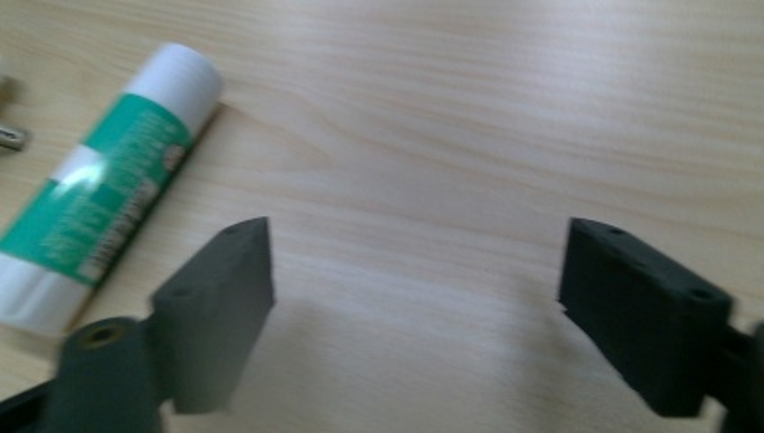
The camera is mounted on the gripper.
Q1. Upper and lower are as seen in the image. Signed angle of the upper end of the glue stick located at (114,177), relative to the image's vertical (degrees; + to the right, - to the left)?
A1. 36

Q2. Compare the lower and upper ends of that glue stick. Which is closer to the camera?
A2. lower

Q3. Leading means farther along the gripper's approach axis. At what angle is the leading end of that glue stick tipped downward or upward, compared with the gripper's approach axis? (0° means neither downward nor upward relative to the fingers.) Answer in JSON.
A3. {"direction": "up", "degrees": 45}

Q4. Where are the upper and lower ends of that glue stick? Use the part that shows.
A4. (201,55) and (8,324)

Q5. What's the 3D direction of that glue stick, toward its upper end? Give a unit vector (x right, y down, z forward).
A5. [0.28, -0.86, 0.43]

